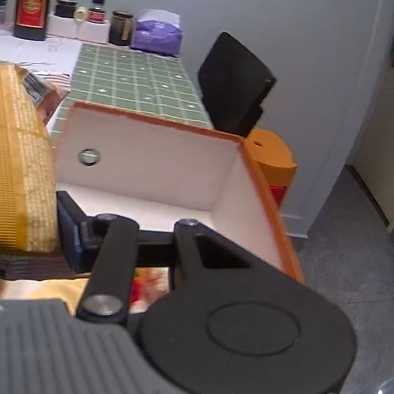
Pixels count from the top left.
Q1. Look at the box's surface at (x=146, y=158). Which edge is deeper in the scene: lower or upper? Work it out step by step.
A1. Normal (right, down, forward): (0.13, 0.61, -0.78)
Result: Lower.

